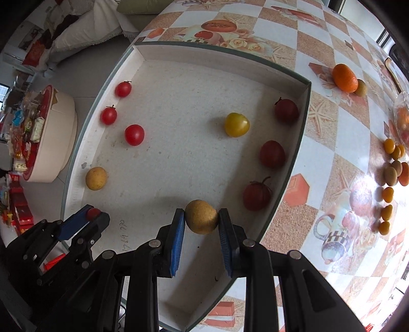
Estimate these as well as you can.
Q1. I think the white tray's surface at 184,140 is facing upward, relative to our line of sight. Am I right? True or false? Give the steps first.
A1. Normal (right, down, forward): [-0.16, -0.11, -0.98]
Result: true

